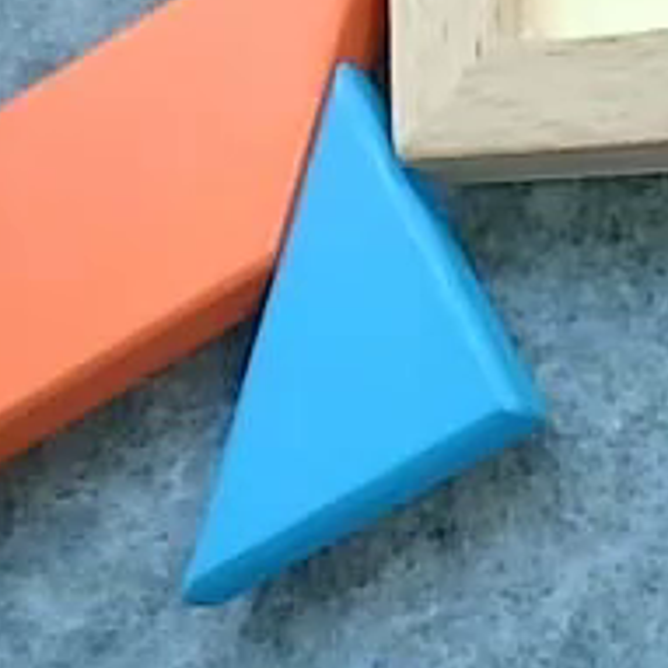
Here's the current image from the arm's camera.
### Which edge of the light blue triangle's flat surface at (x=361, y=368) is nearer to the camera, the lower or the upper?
Lower.

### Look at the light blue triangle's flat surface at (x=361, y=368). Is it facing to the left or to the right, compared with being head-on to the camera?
Left.

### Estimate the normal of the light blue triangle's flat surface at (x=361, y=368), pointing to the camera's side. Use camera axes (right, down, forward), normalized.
x=-0.42, y=-0.16, z=-0.89

